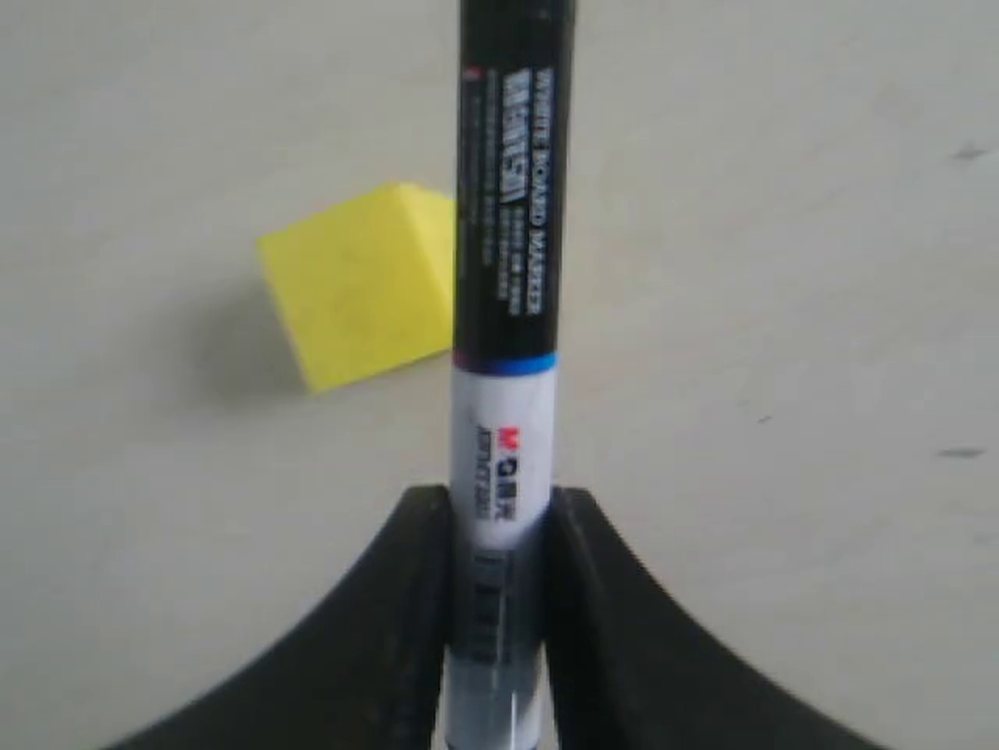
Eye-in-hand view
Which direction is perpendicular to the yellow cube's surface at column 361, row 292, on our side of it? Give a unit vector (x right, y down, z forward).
[-0.28, 0.12, -0.95]
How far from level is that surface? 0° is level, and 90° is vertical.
2 degrees
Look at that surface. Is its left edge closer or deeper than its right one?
deeper
